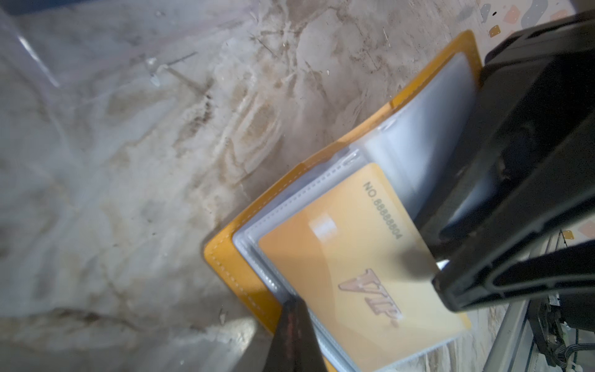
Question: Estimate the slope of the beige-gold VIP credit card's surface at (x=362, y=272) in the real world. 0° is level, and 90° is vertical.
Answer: 46°

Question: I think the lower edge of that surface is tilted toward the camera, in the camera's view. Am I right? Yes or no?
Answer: No

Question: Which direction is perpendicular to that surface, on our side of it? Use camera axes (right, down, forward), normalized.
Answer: [-0.07, 0.22, -0.97]

